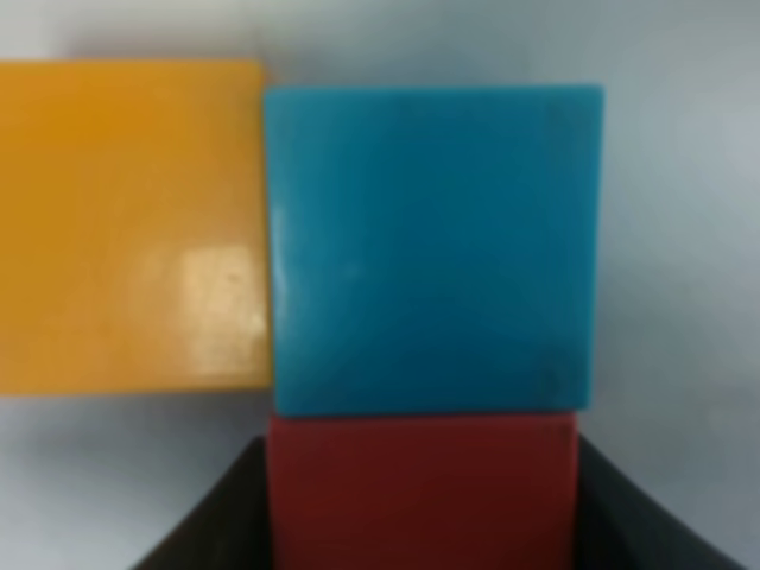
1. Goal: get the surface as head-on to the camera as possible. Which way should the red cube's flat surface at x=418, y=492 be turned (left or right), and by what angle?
turn it left by 5°
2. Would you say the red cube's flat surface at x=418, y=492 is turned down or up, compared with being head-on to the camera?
down
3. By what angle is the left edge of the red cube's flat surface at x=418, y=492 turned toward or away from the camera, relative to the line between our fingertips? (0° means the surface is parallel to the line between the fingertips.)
0°
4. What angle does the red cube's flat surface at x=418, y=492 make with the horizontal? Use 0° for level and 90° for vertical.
1°
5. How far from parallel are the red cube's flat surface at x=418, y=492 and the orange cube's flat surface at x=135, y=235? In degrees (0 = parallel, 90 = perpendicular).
2°
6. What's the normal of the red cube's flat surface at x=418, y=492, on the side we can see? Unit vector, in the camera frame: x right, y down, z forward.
(0.03, 0.18, -0.98)
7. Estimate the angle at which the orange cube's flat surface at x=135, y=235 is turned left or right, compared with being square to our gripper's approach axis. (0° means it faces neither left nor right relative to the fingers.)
0°
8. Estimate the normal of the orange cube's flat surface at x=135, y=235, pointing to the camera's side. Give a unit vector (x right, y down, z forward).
(0.04, 0.15, -0.99)
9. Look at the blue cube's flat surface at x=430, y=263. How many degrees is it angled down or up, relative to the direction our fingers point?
up by 12°
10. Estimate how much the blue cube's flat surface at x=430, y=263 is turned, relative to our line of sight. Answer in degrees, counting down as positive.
9
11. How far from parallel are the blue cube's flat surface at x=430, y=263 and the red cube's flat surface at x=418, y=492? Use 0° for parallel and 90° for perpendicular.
0°
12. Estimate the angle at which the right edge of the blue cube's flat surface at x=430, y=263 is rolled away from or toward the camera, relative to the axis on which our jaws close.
0°
